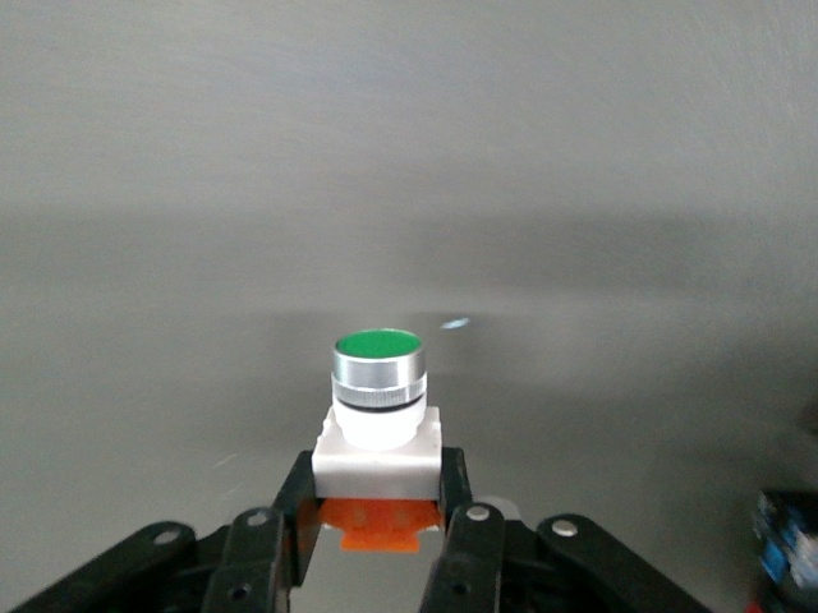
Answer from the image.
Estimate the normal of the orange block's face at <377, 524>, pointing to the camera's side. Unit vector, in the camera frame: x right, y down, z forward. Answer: x=-0.06, y=0.19, z=-0.98
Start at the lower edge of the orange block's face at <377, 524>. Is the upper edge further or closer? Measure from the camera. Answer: closer
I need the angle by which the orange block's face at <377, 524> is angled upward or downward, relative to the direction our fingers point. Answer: downward by 6 degrees
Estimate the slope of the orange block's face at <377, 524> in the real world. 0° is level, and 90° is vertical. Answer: 9 degrees
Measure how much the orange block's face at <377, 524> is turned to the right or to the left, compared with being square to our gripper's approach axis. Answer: to the left by 3 degrees
